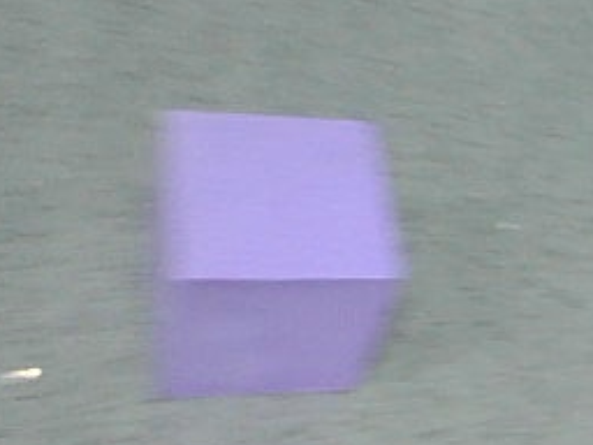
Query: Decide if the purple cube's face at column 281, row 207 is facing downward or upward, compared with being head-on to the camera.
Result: upward
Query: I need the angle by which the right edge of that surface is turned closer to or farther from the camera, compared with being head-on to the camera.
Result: farther from the camera by 11 degrees
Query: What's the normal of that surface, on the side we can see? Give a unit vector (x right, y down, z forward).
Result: x=0.15, y=-0.65, z=-0.75
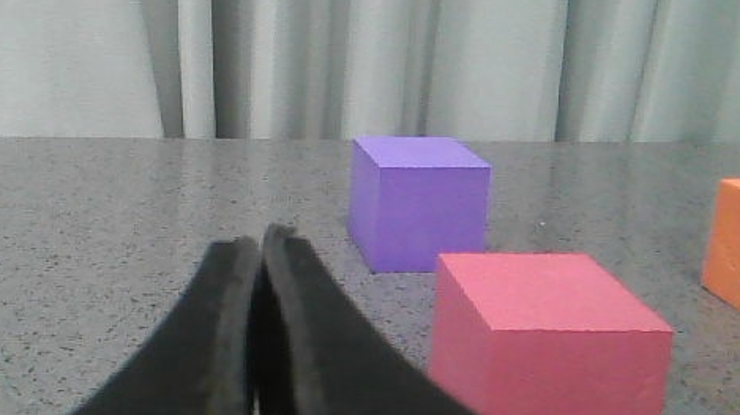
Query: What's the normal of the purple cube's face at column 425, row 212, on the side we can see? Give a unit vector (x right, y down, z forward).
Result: x=0.23, y=0.36, z=-0.90
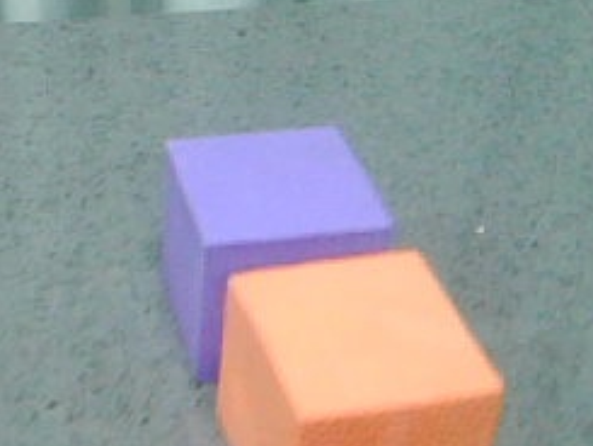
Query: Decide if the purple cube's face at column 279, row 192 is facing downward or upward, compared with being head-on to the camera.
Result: upward
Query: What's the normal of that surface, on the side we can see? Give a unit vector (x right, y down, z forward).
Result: x=0.09, y=-0.81, z=-0.58
